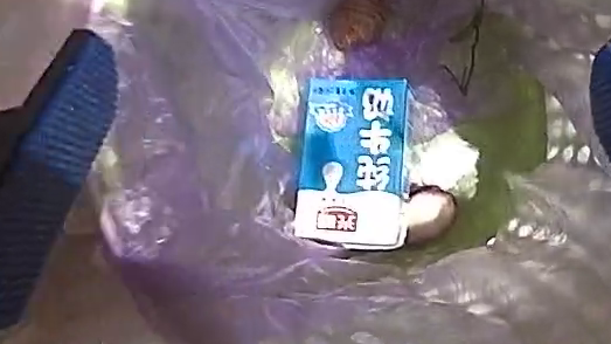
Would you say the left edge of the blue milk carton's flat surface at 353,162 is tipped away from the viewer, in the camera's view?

Yes

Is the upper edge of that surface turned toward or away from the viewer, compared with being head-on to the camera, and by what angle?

6 degrees away from the viewer

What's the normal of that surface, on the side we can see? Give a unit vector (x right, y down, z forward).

x=-0.23, y=-0.10, z=-0.97

